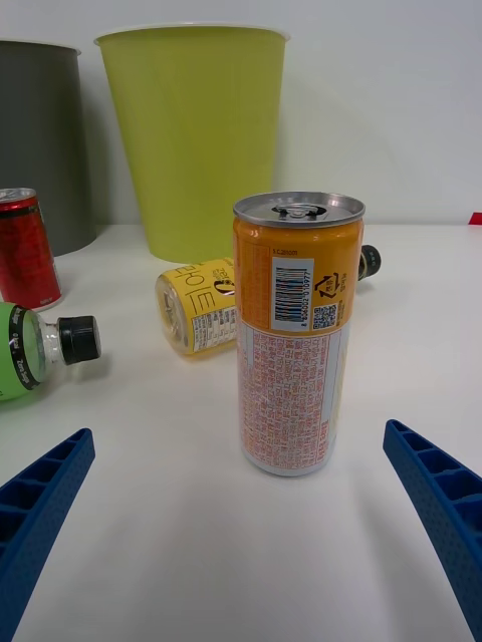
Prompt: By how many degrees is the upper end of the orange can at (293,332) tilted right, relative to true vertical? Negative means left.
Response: 0

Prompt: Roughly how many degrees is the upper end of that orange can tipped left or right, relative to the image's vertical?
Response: Right by 4°.

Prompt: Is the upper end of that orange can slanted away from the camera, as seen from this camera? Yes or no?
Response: No.

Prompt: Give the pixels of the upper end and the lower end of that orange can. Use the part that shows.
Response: (302,192) and (284,475)

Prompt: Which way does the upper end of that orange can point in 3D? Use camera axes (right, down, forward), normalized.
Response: x=-0.02, y=-0.86, z=-0.51

